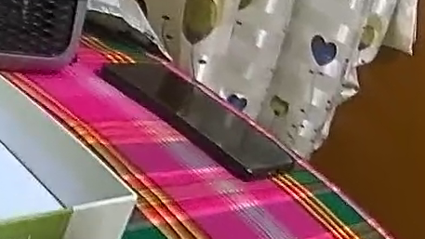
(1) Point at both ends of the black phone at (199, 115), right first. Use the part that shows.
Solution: (286, 180) and (108, 56)
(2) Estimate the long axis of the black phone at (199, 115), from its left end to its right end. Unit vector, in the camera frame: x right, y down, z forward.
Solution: x=0.75, y=0.48, z=-0.45
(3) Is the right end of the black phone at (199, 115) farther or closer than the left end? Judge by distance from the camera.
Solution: closer
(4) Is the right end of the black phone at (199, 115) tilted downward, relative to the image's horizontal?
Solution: yes
